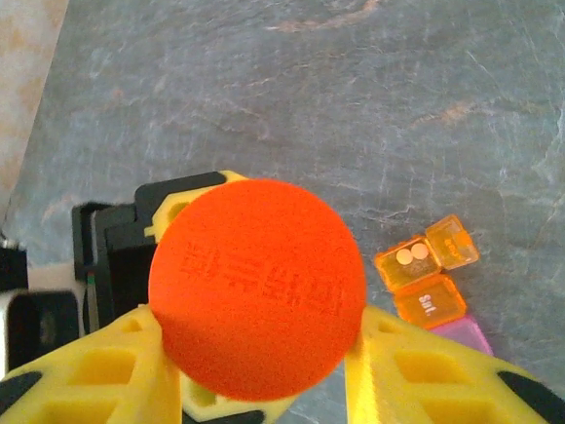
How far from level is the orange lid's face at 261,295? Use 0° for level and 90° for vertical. 34 degrees.
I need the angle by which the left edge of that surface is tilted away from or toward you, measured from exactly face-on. 1 degree toward me.
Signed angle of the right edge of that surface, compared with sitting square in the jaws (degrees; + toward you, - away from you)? -2
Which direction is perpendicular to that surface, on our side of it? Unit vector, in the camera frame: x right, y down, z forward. (0.07, -0.17, -0.98)
